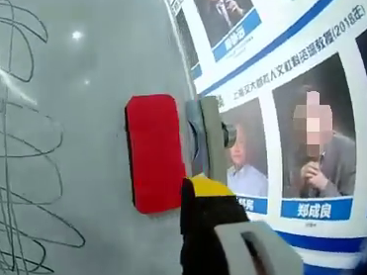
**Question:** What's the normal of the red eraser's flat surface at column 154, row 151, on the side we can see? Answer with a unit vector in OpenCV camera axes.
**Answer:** x=0.42, y=-0.11, z=-0.90

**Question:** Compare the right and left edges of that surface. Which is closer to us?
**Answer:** left

